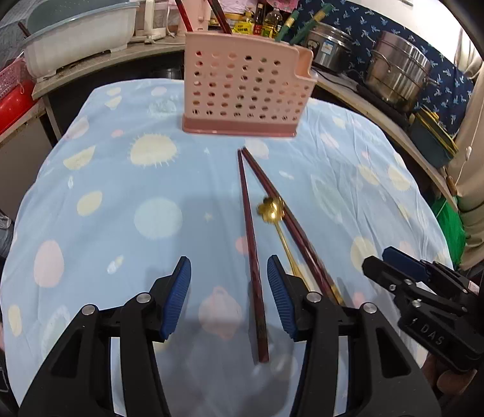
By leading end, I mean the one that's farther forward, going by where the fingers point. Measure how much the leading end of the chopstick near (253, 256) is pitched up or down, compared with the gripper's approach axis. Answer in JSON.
{"direction": "up", "degrees": 40}
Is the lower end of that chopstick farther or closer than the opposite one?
closer
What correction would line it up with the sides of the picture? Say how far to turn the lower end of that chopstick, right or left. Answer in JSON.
{"turn": "left", "degrees": 7}
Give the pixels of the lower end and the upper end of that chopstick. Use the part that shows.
(263, 362) and (238, 149)
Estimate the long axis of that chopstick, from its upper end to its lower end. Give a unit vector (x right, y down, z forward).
x=0.10, y=0.82, z=-0.57
